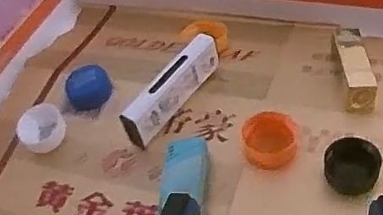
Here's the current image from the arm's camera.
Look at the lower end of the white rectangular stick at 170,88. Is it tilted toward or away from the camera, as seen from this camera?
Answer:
toward the camera
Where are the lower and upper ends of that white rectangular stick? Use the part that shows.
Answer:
127,138 and 214,39
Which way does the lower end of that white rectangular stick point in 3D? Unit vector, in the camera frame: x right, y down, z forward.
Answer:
[-0.58, 0.69, -0.44]
